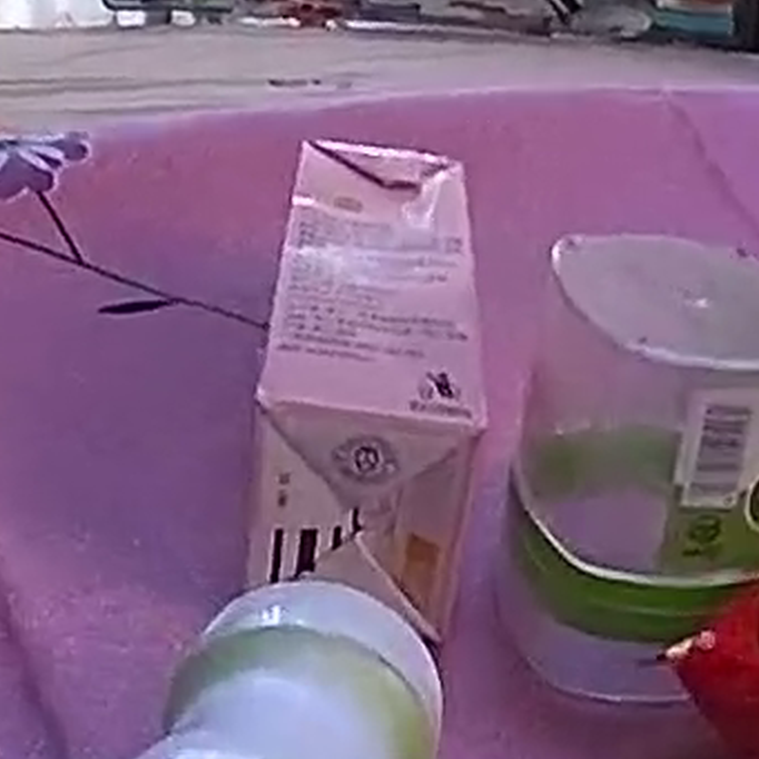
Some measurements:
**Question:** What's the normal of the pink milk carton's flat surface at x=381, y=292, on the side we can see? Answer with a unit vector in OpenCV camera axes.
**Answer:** (0.13, -0.86, -0.49)

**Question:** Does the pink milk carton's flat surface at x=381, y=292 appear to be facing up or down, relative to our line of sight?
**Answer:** Up

